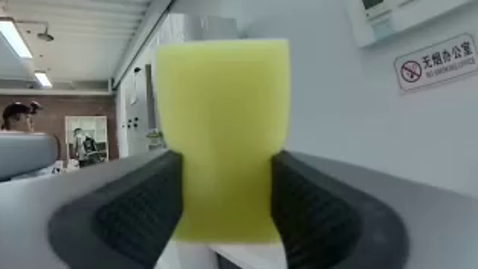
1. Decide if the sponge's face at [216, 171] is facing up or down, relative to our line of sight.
down
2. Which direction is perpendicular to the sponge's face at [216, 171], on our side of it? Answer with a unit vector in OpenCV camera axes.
[0.09, 0.25, -0.96]
